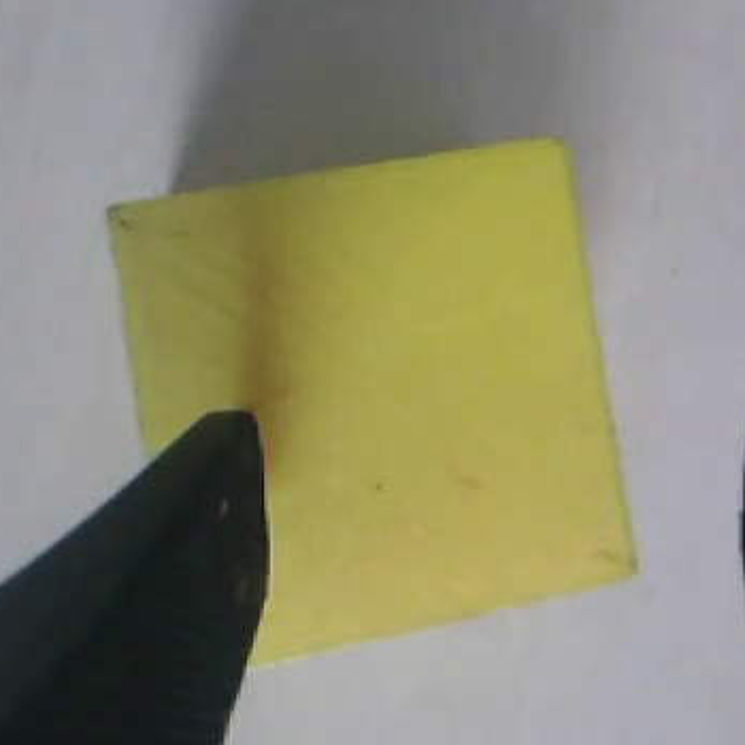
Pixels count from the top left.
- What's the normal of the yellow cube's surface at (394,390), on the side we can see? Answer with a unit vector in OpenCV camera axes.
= (0.06, 0.12, -0.99)
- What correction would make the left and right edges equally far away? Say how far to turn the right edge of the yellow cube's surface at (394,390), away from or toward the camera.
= turn it toward the camera by 5°
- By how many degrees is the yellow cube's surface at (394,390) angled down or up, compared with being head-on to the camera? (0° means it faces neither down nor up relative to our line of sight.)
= down by 8°
